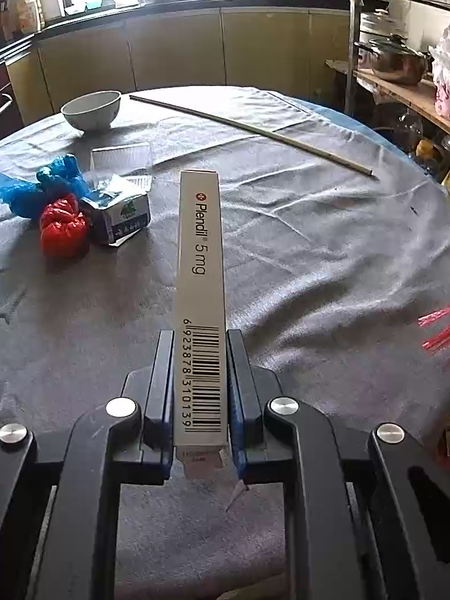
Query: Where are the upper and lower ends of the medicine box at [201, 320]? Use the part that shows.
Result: [199, 169] and [202, 470]
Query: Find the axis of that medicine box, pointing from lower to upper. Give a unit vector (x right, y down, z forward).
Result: (-0.04, -0.90, 0.44)
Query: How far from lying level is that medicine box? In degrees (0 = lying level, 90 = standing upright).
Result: 12 degrees.
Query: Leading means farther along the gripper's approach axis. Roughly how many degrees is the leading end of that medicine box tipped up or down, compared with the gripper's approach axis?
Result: Up by 41 degrees.
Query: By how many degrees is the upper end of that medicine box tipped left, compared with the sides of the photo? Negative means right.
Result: 0
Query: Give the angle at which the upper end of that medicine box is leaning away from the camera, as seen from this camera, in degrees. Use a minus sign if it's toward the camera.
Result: 28
